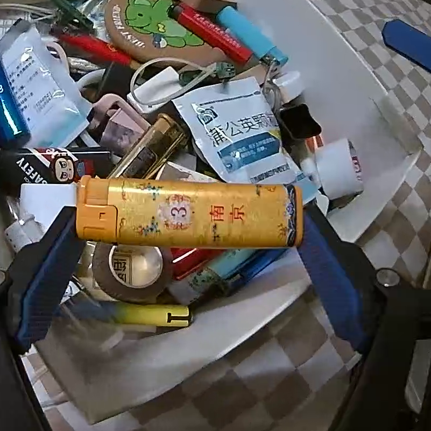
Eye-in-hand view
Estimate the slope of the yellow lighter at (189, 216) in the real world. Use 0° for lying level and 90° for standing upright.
14°
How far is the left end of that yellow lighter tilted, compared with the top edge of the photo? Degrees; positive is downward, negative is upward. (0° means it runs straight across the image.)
-2
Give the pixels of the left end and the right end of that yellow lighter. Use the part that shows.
(76, 208) and (302, 217)
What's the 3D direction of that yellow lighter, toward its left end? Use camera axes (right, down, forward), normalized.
[-1.00, -0.03, -0.09]
